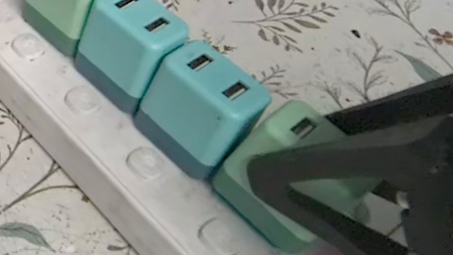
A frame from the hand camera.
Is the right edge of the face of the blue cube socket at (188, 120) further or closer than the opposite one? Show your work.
Normal (right, down, forward): (-0.57, 0.44, -0.70)
Result: Closer.
